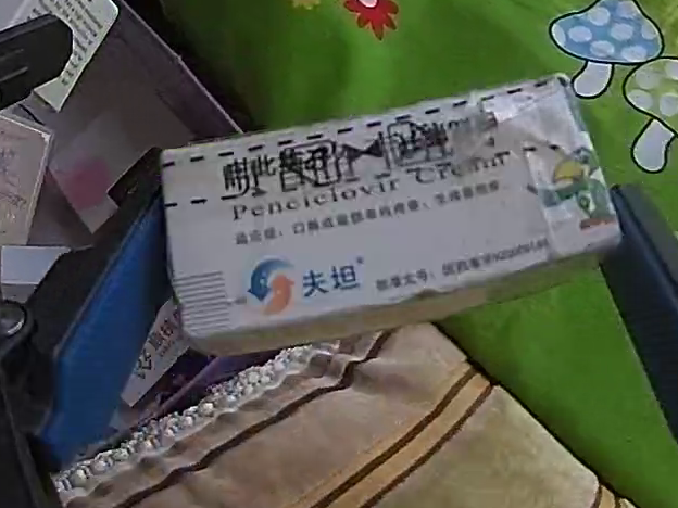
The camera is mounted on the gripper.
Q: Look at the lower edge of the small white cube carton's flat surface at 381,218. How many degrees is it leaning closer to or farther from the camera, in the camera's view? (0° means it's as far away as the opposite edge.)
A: 15 degrees closer
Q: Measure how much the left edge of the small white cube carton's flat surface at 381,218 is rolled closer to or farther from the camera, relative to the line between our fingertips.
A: 1 degree closer
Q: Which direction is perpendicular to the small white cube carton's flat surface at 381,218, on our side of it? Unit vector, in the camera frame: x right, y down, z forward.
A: x=-0.05, y=-0.21, z=-0.98
